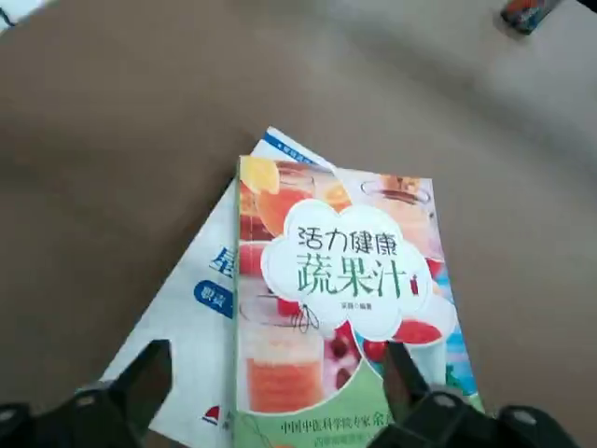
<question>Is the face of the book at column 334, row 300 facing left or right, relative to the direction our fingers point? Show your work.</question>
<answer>Normal (right, down, forward): [0.30, -0.48, -0.82]
Fingers: [0.02, -0.11, 0.99]
Result: Right.</answer>
